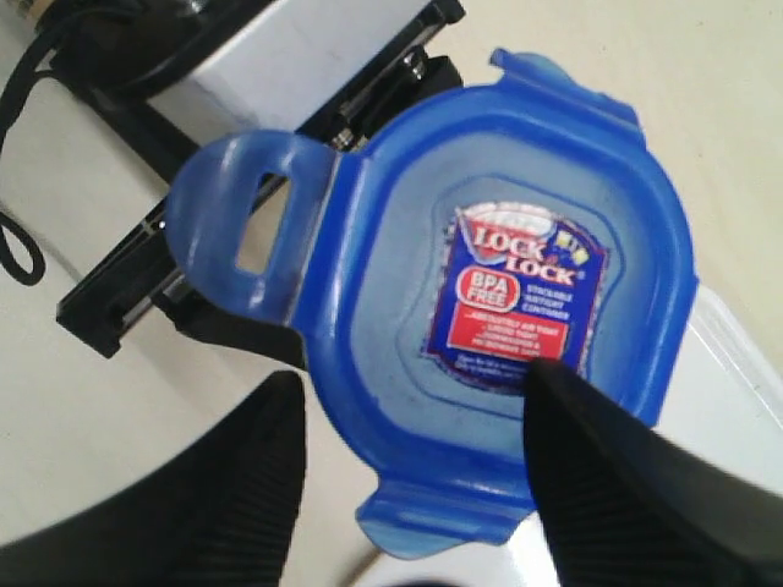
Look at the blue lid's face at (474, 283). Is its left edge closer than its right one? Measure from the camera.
yes
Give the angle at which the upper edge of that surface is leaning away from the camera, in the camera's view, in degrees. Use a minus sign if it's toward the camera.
-7
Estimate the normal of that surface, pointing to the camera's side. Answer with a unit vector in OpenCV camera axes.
(0.23, 0.14, -0.96)
